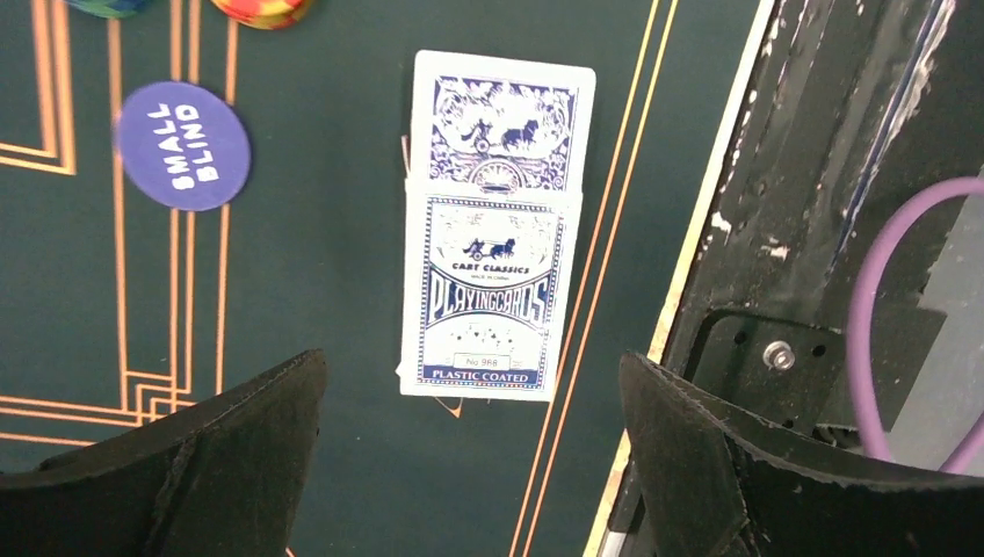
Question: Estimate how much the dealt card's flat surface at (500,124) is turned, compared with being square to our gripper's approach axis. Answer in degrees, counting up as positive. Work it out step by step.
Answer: Normal (right, down, forward): [0.08, 0.31, -0.95]
Fingers: [0.01, -0.74, 0.67]
Result: 30

